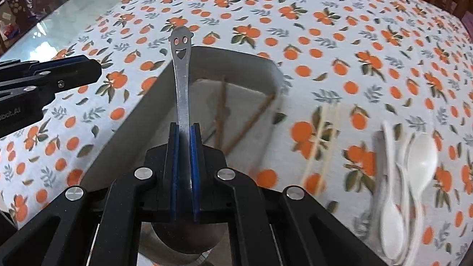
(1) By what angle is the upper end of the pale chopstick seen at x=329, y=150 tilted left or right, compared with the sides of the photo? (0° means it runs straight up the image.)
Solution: 13 degrees right.
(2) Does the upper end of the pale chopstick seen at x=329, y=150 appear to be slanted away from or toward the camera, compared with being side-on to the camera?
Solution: Away from the camera.
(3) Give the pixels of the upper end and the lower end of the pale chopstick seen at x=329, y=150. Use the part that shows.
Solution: x=338, y=102 and x=316, y=196
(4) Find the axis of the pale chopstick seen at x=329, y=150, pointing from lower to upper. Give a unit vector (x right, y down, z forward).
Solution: (0.41, -0.80, 0.44)
